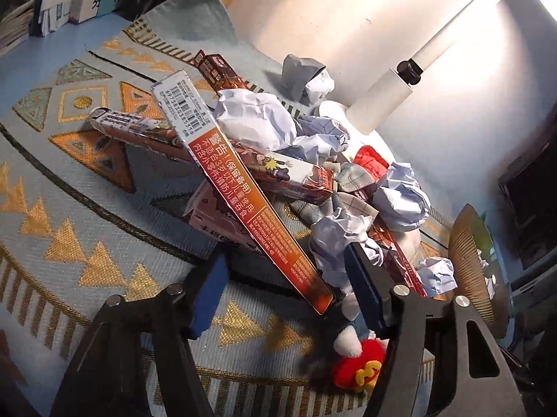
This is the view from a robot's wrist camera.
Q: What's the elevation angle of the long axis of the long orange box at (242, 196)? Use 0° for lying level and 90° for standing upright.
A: 18°
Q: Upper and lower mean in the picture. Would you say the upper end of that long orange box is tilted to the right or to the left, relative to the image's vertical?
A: to the left
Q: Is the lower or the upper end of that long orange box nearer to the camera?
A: the upper end
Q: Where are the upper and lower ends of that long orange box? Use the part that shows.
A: (164, 77) and (330, 308)
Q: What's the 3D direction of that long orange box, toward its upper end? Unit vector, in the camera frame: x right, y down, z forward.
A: [-0.55, -0.78, -0.30]
